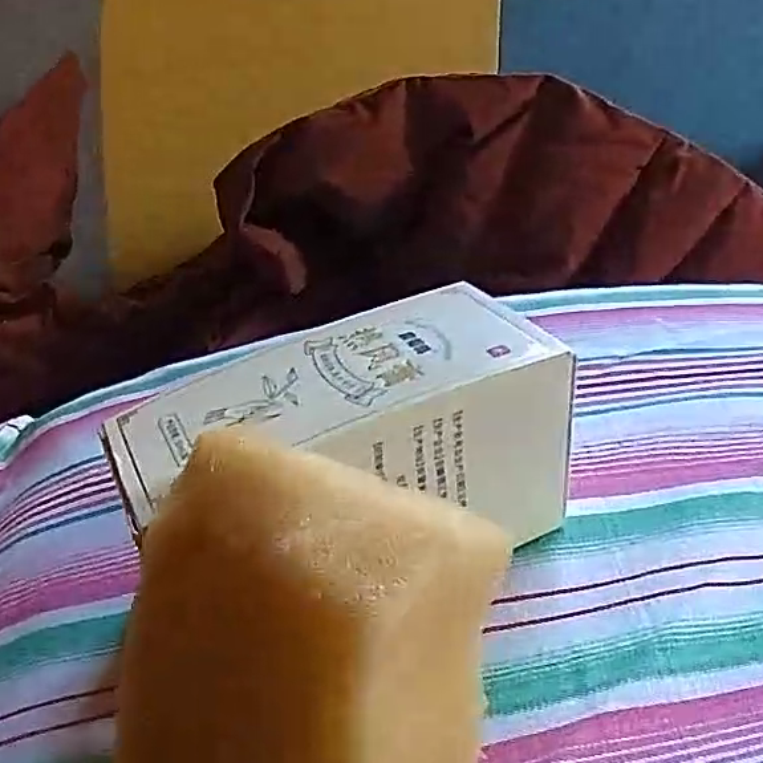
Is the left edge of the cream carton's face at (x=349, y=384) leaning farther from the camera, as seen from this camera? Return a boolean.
true
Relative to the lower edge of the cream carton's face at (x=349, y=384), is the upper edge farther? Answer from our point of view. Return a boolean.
true
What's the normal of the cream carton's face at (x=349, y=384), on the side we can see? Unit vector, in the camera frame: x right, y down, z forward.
(-0.10, -0.85, -0.52)
